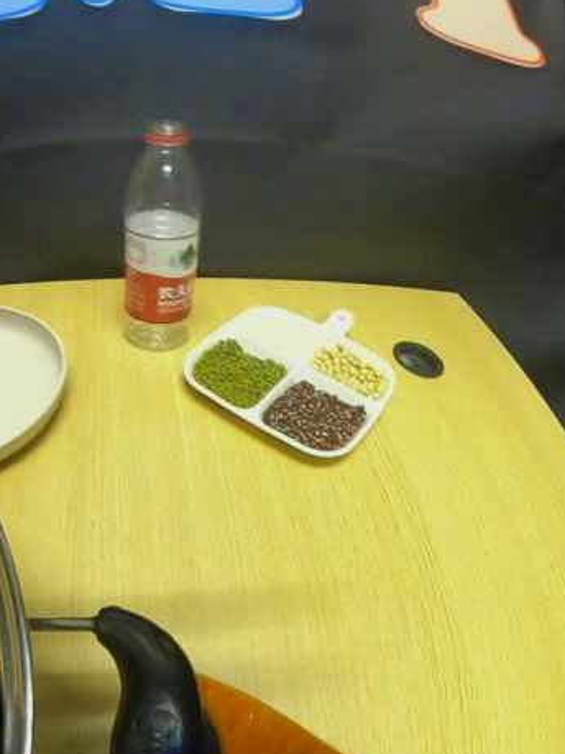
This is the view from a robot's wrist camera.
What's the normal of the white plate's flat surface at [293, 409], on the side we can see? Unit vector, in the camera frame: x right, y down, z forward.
(0.19, -0.71, -0.68)

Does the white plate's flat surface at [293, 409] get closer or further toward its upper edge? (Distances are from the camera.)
Further

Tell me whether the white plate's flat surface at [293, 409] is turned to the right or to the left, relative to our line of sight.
To the right

